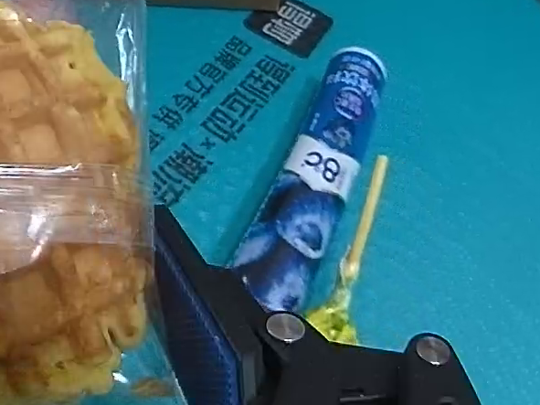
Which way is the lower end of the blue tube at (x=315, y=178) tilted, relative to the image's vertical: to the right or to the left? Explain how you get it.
Ends: lower (x=254, y=303); upper (x=362, y=48)
Result: to the left

